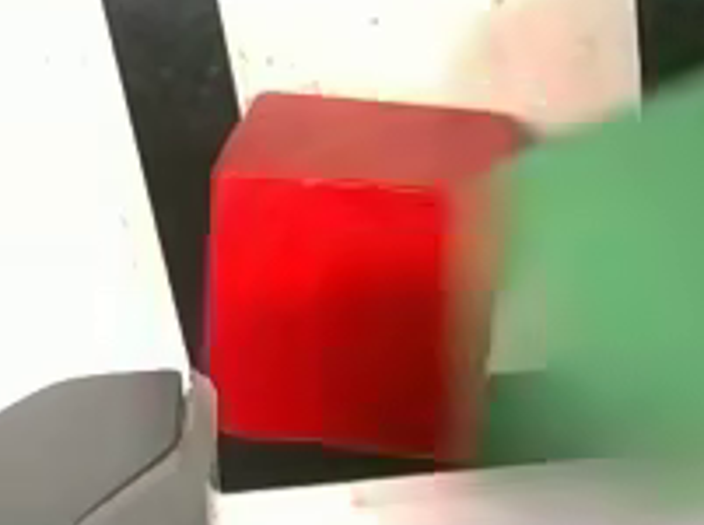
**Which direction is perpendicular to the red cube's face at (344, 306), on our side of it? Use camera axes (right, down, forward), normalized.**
x=-0.12, y=0.33, z=-0.94

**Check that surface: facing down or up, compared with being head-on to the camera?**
Down.

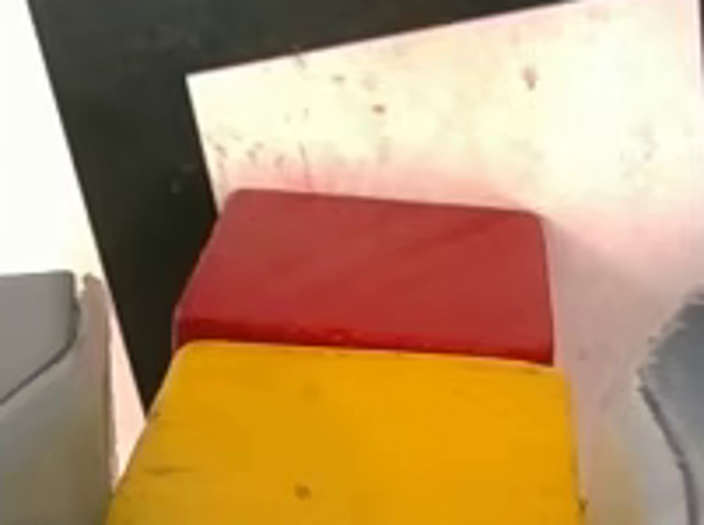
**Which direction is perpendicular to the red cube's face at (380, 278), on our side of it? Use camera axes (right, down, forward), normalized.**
x=0.06, y=-0.92, z=-0.39

